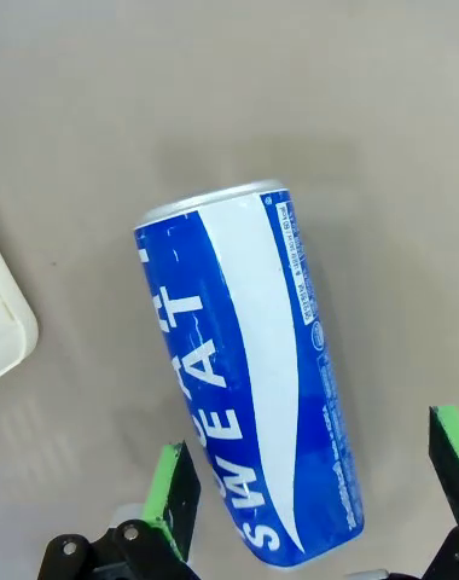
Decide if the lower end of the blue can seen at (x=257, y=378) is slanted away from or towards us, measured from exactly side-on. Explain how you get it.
Ends: lower (x=311, y=561); upper (x=209, y=193)
Axis, upper to lower (right, down, forward): (0.25, 0.96, 0.13)
Result: Away from us
